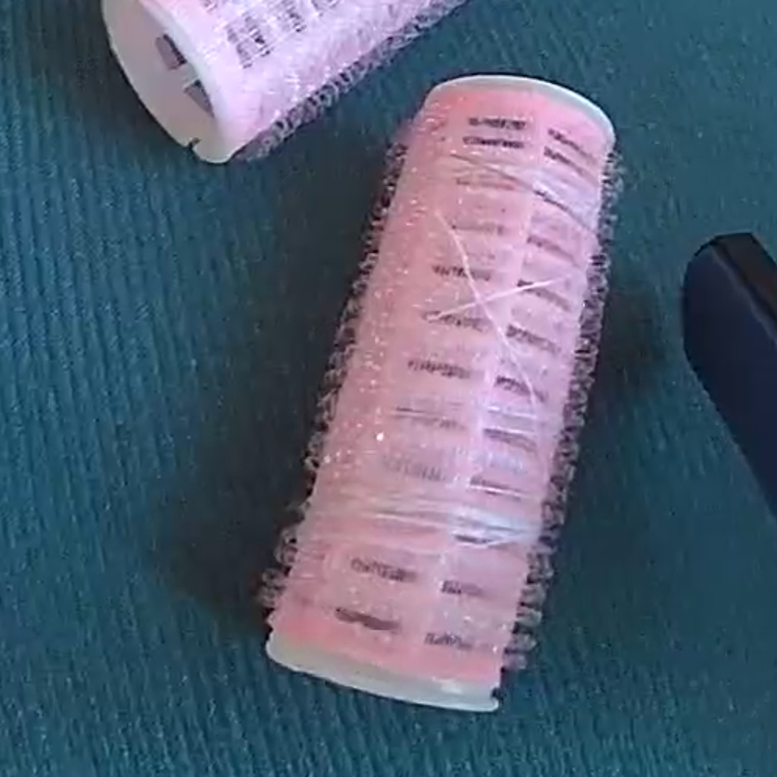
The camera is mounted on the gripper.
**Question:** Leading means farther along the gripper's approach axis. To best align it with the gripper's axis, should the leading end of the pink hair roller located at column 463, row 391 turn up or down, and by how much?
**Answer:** Turn it 37° down

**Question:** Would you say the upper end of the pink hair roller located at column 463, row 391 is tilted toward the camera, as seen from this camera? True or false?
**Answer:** False

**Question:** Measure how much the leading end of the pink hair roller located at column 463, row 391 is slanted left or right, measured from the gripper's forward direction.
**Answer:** 19° right

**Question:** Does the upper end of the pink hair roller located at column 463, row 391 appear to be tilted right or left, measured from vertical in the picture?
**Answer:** Right

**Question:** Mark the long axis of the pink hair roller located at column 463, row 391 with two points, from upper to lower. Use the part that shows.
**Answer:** column 523, row 78 and column 384, row 696

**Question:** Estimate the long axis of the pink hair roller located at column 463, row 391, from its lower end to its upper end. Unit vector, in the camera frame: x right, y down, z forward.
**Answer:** x=0.23, y=-0.95, z=0.23

